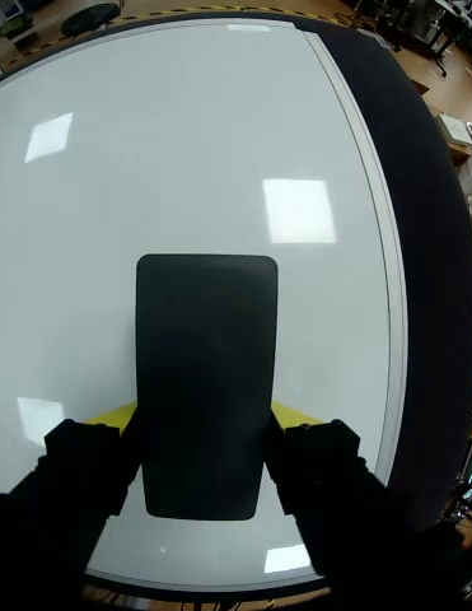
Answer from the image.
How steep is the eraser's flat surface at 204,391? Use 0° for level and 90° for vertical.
4°
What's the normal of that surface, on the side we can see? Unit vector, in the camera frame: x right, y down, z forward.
(0.13, 0.01, -0.99)
